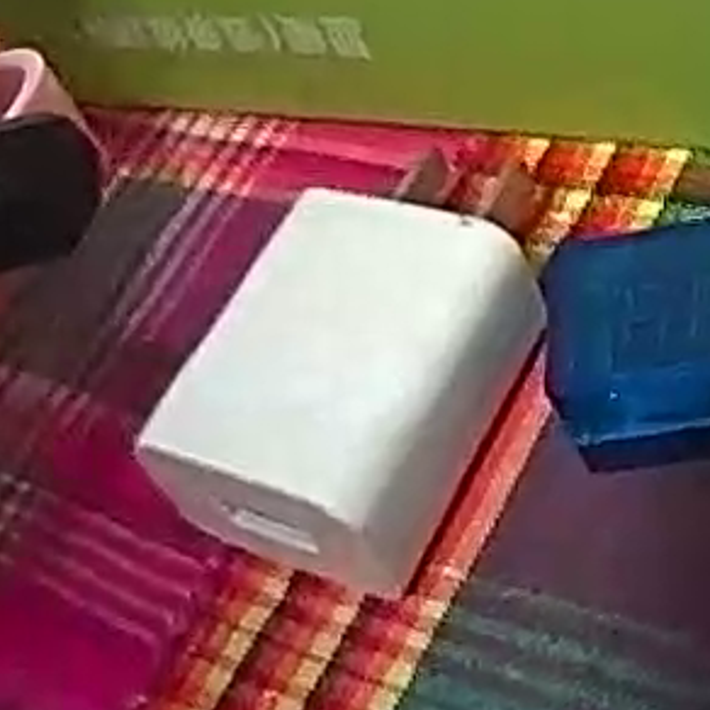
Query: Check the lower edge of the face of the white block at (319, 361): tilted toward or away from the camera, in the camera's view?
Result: toward
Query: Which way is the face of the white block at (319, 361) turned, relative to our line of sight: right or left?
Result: left
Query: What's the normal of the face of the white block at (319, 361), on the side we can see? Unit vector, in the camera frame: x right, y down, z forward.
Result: (-0.37, -0.61, -0.70)
